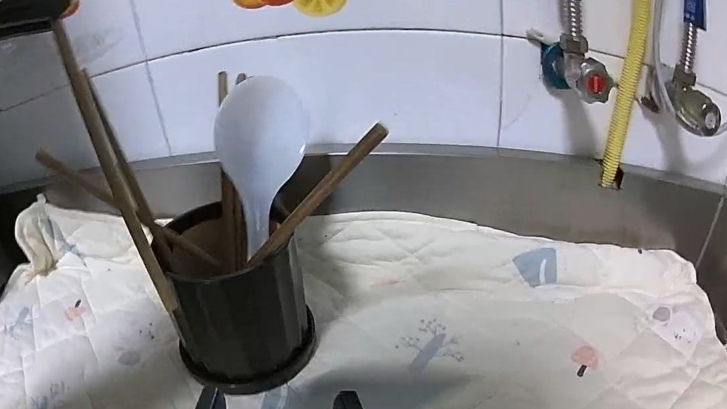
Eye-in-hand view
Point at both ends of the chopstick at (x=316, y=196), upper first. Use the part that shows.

(x=384, y=126) and (x=249, y=267)

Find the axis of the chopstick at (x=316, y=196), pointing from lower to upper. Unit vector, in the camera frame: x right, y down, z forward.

(0.64, -0.59, -0.49)

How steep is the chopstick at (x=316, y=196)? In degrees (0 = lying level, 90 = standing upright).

47 deg.

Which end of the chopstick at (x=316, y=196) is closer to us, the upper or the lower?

The upper end.

